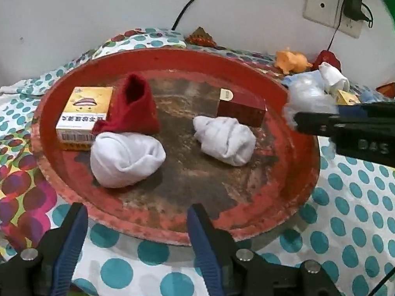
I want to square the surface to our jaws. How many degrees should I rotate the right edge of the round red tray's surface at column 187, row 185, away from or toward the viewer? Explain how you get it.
Normal (right, down, forward): (0.16, -0.71, -0.68)
Line between the fingertips: (0.96, 0.00, 0.26)
Result: Turn it 2 deg away from the viewer.
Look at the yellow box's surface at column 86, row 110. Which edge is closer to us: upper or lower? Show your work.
Normal (right, down, forward): (0.18, -0.72, -0.67)
Result: Lower.
